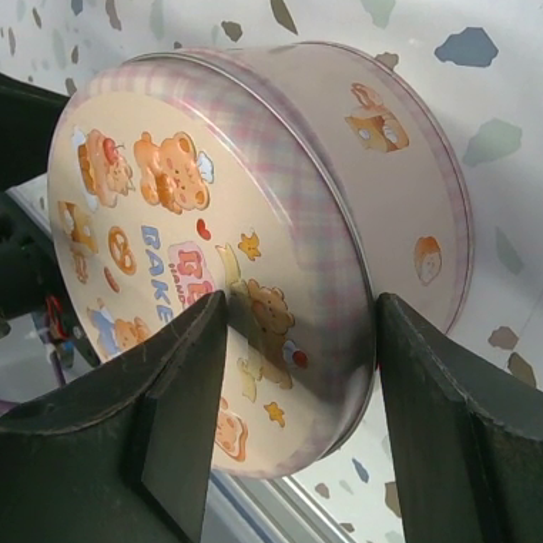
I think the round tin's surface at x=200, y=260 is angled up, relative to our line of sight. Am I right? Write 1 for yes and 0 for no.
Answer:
0
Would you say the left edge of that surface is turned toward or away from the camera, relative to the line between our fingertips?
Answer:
away
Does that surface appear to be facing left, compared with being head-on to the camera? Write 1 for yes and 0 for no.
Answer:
1
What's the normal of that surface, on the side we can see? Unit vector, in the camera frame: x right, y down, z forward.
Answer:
[-0.67, 0.35, -0.66]
